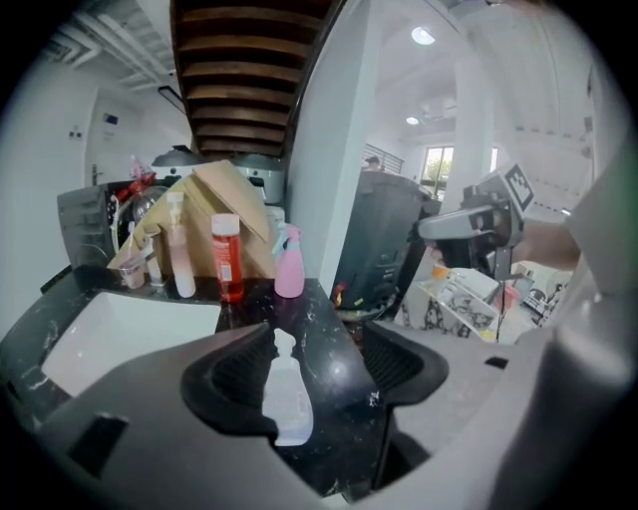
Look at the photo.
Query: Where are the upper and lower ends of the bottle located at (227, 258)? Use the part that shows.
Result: (223, 214) and (234, 302)
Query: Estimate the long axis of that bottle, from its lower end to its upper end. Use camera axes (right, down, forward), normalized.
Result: (0.13, -0.91, -0.39)
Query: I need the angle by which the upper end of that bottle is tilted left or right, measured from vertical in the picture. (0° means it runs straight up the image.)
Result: Left by 7°
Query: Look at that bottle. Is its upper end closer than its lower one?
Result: Yes
